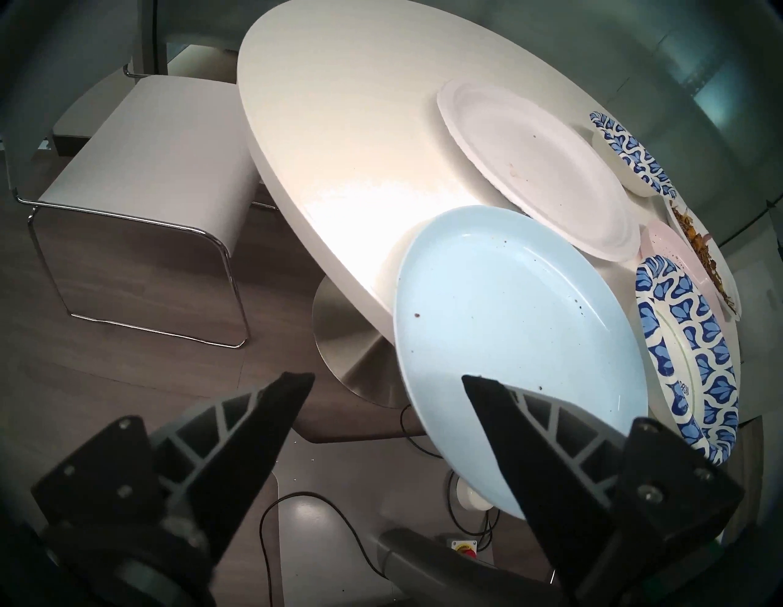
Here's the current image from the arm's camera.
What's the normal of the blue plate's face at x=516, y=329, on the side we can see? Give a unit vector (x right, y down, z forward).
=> (0.35, -0.41, -0.84)
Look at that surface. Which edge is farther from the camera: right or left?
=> Right.
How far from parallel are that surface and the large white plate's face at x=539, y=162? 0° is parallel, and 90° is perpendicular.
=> 2 degrees.
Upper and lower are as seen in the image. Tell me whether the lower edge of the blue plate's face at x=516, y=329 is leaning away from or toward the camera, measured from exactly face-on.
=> Toward.
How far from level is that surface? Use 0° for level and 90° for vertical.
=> 1 degree.
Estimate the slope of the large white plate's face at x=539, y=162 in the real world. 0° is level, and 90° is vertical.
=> 3 degrees.
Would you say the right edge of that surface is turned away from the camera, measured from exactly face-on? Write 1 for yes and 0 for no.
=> 1
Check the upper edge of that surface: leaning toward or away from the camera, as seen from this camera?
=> Away.
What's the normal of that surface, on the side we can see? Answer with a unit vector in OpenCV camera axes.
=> (0.36, -0.39, -0.85)
